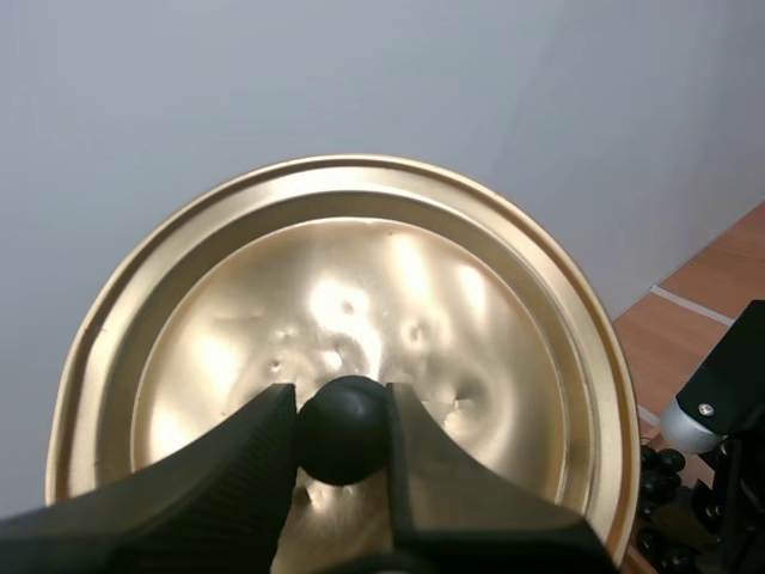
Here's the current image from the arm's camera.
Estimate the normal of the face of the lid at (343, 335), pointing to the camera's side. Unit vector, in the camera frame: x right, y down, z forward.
[-0.03, -0.20, -0.98]
